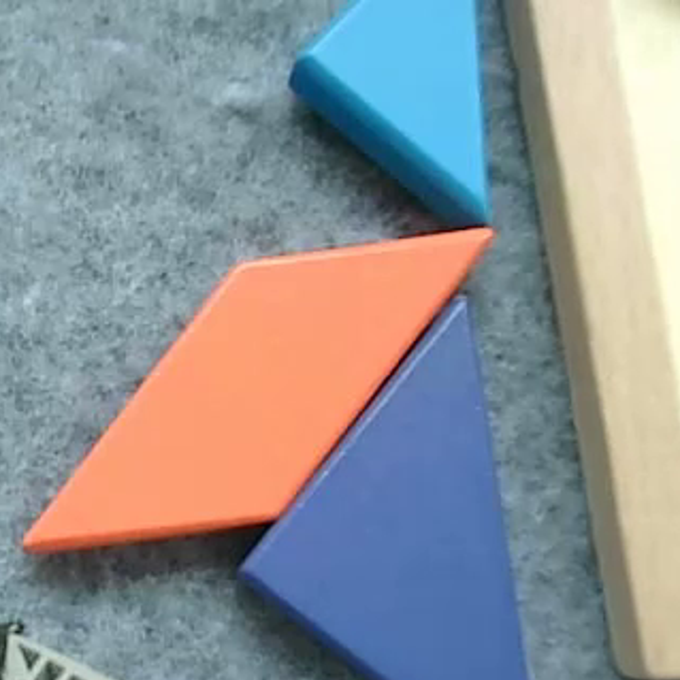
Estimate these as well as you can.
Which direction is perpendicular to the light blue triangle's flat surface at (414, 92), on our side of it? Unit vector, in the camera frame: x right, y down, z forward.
[0.19, -0.26, -0.95]
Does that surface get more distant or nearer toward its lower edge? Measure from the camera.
nearer
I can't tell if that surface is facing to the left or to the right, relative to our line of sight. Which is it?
right
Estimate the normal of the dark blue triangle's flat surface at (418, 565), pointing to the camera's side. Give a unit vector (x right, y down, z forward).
[0.20, -0.28, -0.94]
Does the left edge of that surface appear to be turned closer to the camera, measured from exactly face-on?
yes
